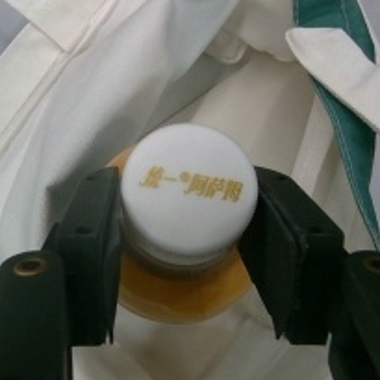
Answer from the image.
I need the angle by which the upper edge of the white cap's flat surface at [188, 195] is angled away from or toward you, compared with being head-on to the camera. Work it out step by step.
Normal (right, down, forward): x=0.08, y=-0.25, z=-0.97
Result: away from me by 14 deg
